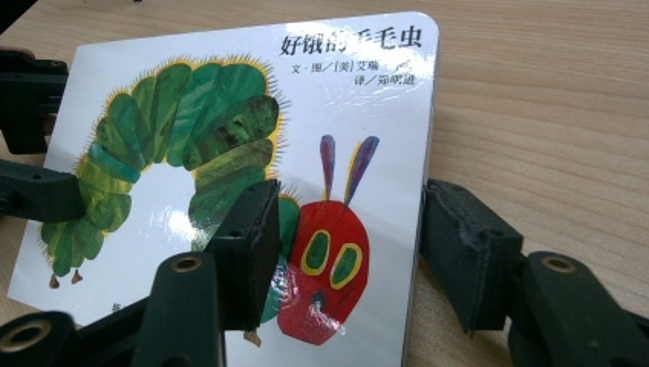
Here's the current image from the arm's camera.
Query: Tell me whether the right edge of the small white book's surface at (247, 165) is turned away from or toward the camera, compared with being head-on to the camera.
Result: toward
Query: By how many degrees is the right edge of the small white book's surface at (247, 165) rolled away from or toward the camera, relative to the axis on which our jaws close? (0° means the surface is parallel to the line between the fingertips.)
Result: 22° toward
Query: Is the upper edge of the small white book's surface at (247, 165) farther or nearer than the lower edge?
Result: farther
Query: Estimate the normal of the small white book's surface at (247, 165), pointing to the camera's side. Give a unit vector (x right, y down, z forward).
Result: (-0.36, -0.19, -0.91)
